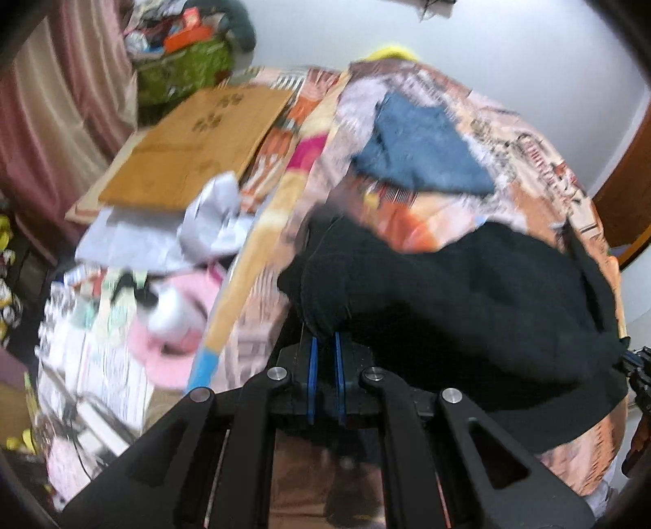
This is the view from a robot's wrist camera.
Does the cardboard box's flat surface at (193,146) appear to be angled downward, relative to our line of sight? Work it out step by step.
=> Normal (right, down, forward): x=0.10, y=-0.48, z=-0.87
Result: No
